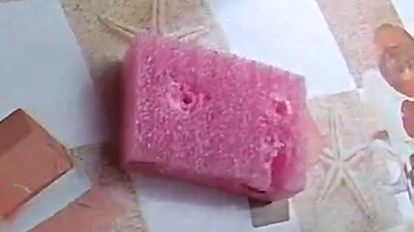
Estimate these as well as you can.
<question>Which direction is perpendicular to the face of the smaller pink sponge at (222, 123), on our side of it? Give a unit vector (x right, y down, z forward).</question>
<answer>x=0.39, y=-0.30, z=-0.87</answer>
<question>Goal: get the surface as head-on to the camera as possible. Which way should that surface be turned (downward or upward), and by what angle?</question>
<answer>turn it 19° down</answer>
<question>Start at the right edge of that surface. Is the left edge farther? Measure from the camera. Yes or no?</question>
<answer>no</answer>
